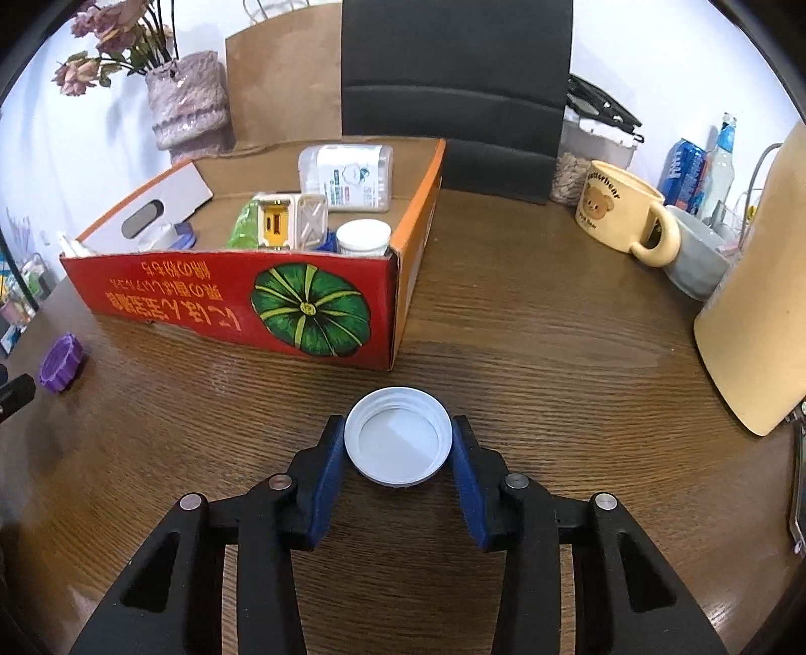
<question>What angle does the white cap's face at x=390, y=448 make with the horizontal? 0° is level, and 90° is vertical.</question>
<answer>4 degrees</answer>
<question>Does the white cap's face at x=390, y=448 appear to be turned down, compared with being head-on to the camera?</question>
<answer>No</answer>
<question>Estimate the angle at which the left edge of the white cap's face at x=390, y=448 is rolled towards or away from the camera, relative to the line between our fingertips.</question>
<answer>2 degrees away</answer>
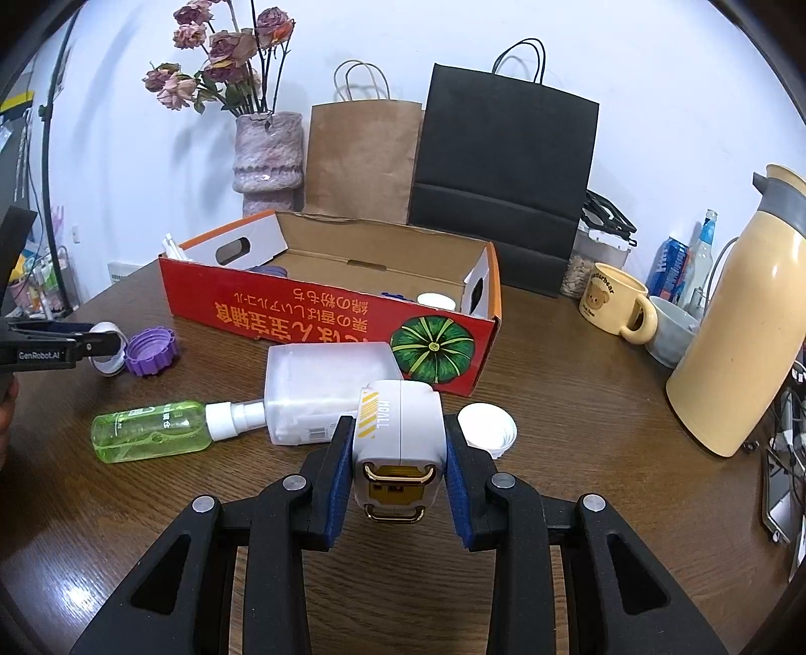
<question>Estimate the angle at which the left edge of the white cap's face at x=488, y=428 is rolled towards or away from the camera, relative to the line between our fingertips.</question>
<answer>6 degrees towards</answer>
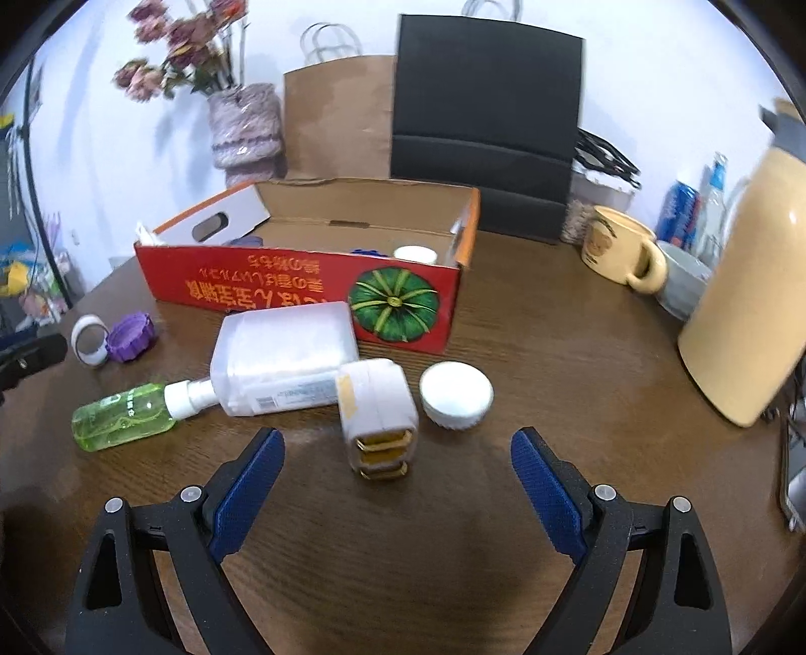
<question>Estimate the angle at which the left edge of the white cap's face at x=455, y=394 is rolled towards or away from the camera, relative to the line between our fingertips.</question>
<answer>1 degree away</answer>
